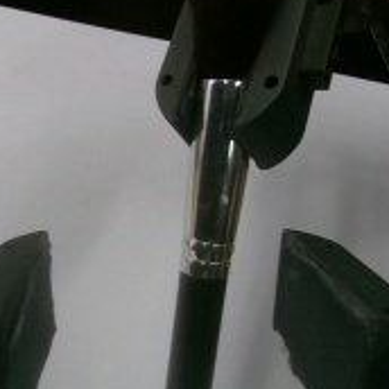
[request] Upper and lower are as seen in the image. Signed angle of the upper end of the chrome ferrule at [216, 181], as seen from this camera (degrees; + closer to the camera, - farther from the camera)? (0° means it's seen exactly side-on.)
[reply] 6
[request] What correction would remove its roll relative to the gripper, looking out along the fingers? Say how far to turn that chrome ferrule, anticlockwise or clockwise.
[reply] turn it anticlockwise by 1°
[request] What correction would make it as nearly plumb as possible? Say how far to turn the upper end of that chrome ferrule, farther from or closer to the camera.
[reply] turn it closer to the camera by 29°
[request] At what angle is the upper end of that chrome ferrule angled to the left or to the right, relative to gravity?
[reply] left by 10°
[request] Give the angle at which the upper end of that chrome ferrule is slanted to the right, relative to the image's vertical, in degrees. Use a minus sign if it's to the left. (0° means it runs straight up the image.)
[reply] 4
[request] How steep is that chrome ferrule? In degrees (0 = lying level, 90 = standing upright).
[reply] 60°
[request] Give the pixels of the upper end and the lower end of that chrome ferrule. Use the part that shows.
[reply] [222, 79] and [210, 278]
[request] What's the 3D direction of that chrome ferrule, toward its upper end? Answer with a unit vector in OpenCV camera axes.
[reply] x=0.05, y=-0.99, z=-0.12
